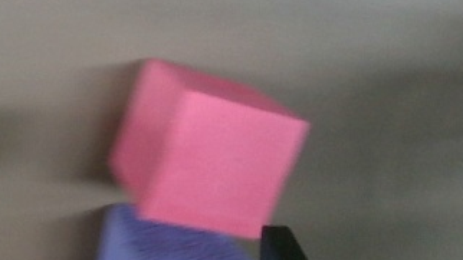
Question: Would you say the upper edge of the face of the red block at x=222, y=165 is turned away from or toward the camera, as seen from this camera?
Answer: toward the camera

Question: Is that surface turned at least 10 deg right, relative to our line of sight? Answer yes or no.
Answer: yes

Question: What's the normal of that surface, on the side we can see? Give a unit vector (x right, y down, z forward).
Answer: (0.37, 0.33, -0.87)

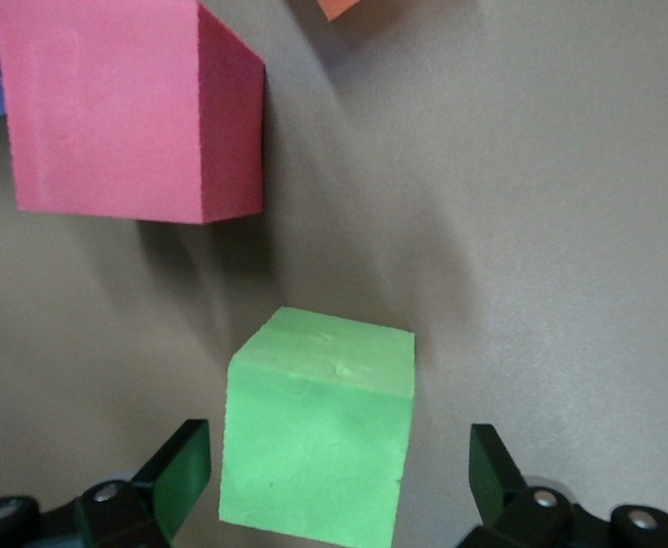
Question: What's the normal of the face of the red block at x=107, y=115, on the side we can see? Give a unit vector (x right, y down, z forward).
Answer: (-0.15, 0.19, -0.97)

